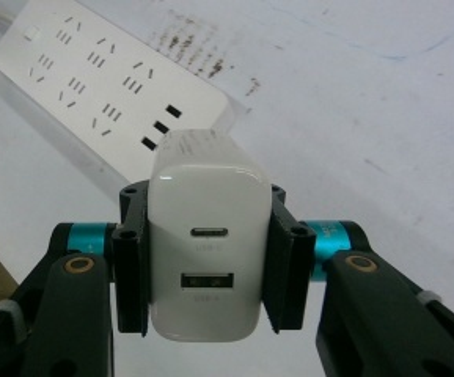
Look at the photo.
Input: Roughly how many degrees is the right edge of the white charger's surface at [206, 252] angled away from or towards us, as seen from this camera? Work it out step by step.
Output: Normal (right, down, forward): [0.16, 0.29, -0.94]
Result: Away by 6°
